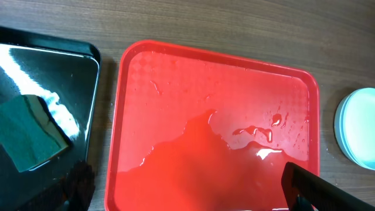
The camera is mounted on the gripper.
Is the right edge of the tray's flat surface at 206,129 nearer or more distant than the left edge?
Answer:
More distant.
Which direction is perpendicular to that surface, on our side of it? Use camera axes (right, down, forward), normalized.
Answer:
(0.27, -0.08, -0.96)
